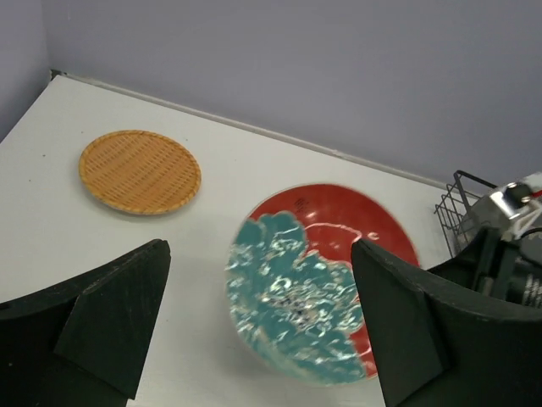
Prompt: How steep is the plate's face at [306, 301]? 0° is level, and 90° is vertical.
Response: 27°.

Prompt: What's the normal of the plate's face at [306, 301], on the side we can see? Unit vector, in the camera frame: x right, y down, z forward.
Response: x=0.06, y=-0.38, z=-0.92

